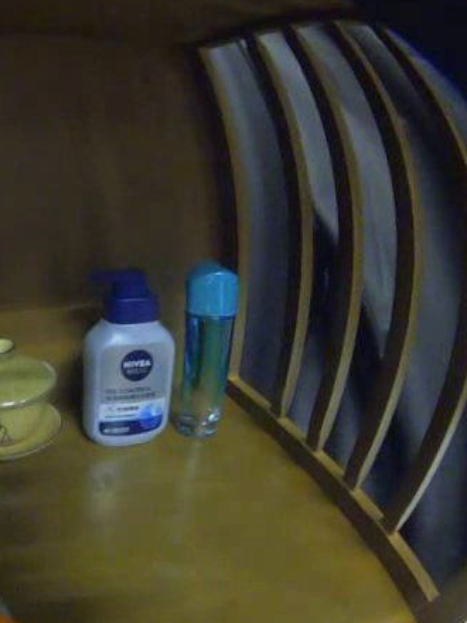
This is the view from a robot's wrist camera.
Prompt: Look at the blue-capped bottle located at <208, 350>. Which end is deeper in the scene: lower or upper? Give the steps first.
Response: Ends: upper <213, 262>; lower <193, 437>
Axis, lower to upper (right, down, forward): (0.12, -0.93, -0.35)
Result: lower

